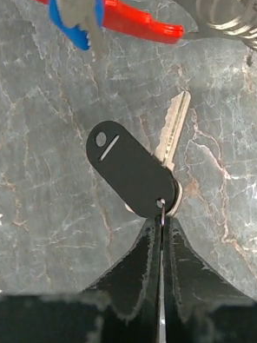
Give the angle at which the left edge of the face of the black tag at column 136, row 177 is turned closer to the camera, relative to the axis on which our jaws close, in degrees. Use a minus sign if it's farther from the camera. -22
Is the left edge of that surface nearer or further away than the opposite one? Further away.
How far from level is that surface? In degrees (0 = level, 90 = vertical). 21°.
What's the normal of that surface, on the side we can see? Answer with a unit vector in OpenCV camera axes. (-0.47, -0.14, -0.87)
